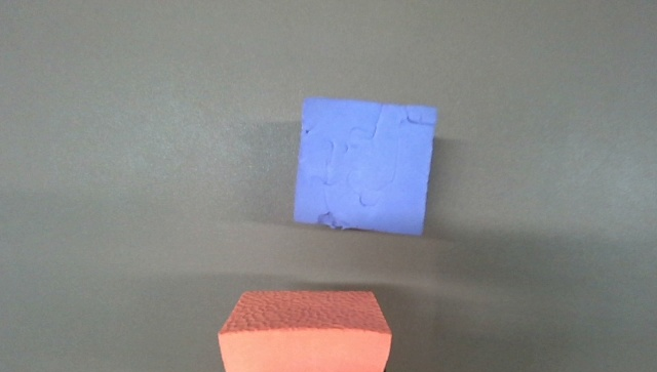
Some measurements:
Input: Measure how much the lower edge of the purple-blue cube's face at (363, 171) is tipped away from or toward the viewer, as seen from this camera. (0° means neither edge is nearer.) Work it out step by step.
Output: Normal (right, down, forward): x=-0.05, y=-0.02, z=-1.00
Result: toward by 3°
